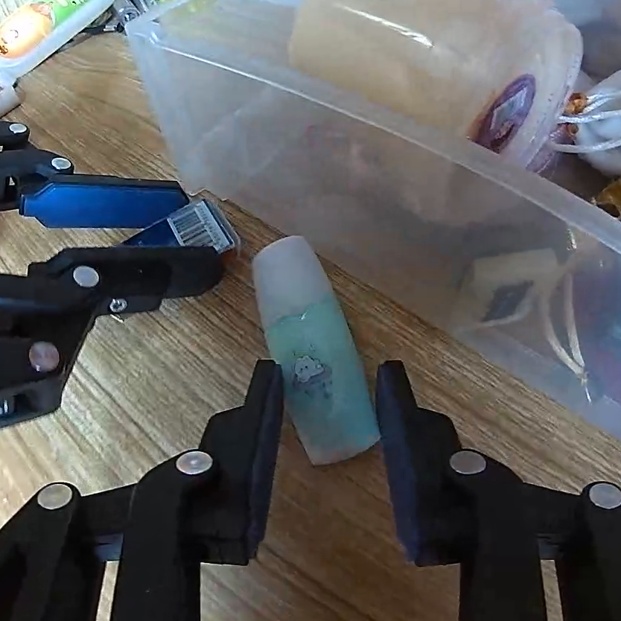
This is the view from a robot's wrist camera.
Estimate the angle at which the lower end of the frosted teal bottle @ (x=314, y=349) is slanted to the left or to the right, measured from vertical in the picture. Right by 18 deg
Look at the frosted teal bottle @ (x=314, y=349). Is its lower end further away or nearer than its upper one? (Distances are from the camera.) Nearer
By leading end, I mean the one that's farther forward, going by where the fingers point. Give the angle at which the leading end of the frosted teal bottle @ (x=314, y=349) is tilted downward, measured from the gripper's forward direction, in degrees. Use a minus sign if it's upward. -49
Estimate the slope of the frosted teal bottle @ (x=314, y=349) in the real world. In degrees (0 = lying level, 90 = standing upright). 9 deg
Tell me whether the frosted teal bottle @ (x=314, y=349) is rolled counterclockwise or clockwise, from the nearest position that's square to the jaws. CCW
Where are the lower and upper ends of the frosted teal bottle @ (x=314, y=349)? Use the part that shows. (x=350, y=458) and (x=279, y=240)
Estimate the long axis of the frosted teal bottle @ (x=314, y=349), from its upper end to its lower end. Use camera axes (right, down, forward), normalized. x=0.29, y=0.90, z=-0.33
